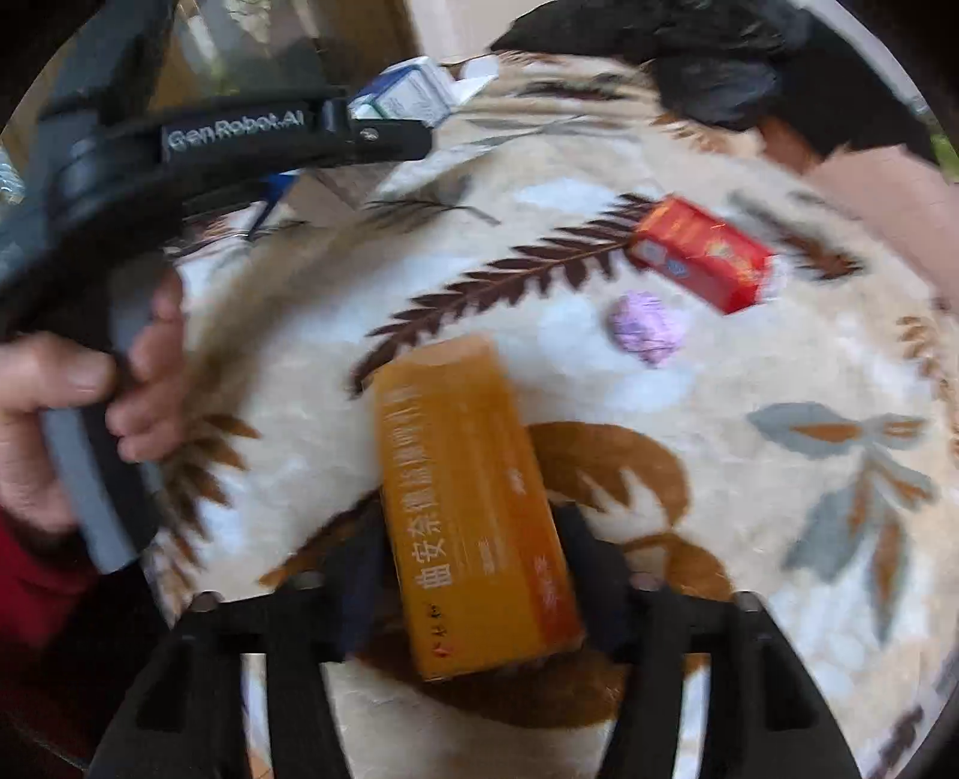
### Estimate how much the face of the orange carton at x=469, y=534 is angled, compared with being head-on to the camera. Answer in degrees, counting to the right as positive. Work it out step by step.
Normal (right, down, forward): (-0.09, -0.54, -0.84)
Result: -7

